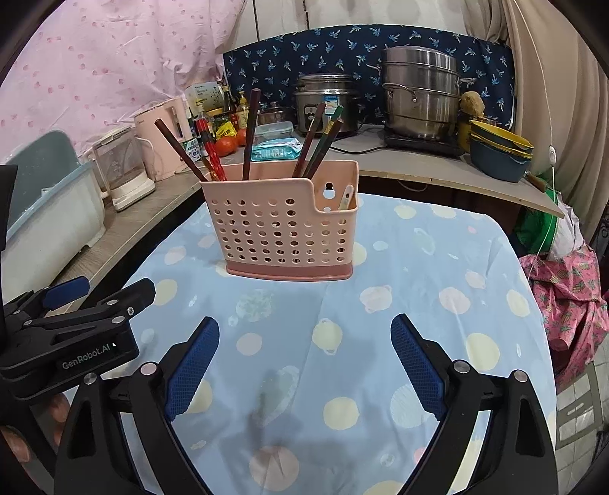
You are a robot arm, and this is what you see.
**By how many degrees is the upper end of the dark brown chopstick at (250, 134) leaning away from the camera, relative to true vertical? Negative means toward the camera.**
-13

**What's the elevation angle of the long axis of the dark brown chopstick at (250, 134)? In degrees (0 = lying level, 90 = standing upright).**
71°

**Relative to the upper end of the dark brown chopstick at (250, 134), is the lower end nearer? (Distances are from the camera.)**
No

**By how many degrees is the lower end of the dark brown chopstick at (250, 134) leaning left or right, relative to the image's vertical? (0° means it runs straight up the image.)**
Left by 7°

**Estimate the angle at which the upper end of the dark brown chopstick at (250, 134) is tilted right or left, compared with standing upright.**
Right by 15°

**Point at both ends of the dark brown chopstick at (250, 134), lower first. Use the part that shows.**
(245, 180) and (256, 88)

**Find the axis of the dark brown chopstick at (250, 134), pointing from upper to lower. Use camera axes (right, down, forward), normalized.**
[-0.22, 0.65, 0.73]

